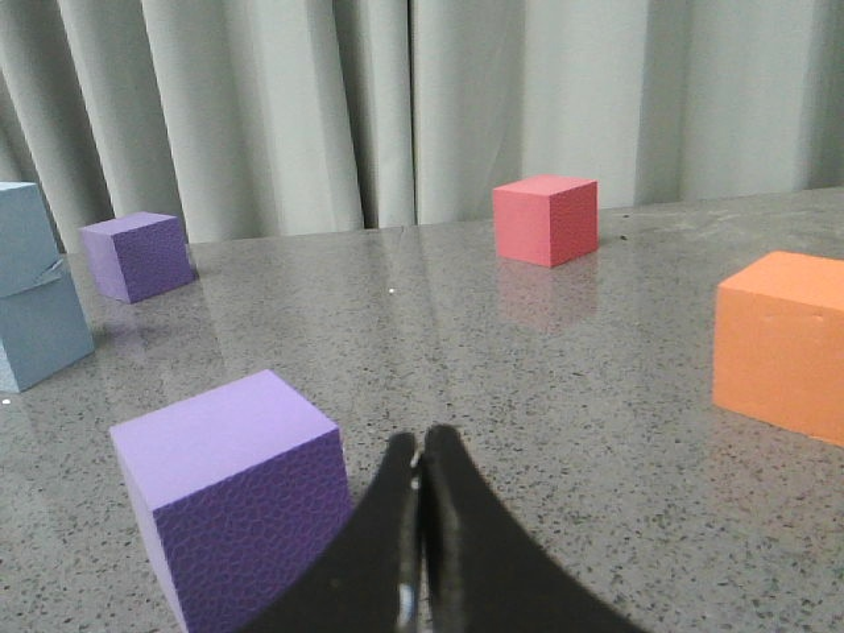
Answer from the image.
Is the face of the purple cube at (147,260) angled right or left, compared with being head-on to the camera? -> Right.
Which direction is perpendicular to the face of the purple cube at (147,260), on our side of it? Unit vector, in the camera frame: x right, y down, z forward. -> (0.79, 0.16, -0.59)
